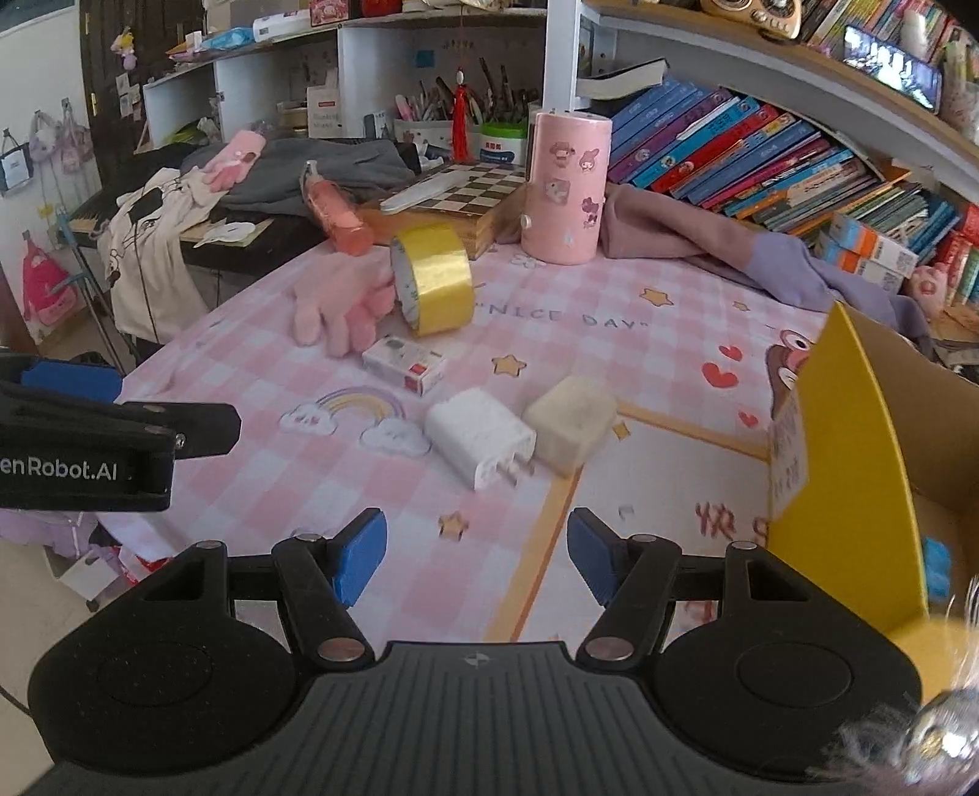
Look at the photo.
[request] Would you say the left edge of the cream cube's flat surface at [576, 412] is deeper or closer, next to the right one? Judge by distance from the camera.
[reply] Closer
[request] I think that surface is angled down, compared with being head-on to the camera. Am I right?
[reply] Nope
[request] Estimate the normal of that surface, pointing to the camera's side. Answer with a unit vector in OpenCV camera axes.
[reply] (0.08, -0.72, -0.69)
